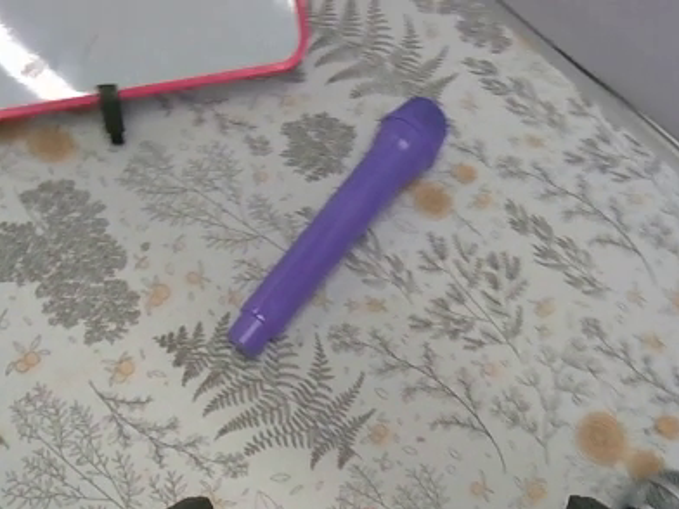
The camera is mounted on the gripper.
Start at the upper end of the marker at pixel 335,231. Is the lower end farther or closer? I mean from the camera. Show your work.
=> Ends: lower 237,349; upper 439,106
Axis, upper to lower (right, down, forward): x=-0.60, y=0.71, z=-0.37
Result: closer
